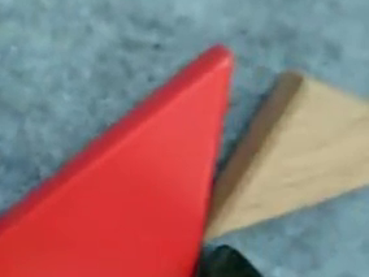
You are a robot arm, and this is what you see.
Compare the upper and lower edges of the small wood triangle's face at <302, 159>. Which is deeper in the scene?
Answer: lower
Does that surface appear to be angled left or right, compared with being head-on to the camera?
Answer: right
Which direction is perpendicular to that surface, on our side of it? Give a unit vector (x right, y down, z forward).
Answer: x=0.26, y=0.33, z=-0.91
